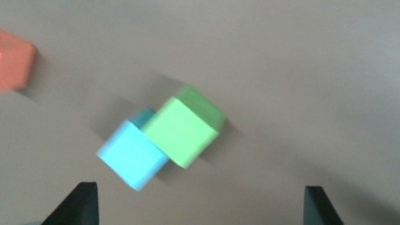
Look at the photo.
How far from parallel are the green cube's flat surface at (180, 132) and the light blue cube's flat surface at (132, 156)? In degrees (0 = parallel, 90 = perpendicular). 1°
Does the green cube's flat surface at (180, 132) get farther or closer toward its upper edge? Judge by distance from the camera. closer
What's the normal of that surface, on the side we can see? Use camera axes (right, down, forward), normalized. x=-0.18, y=0.29, z=-0.94
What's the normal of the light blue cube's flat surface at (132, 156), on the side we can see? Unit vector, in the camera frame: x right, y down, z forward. x=-0.20, y=0.28, z=-0.94
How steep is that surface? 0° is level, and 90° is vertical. 1°
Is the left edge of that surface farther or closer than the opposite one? farther
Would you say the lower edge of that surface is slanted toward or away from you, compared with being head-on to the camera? away from me
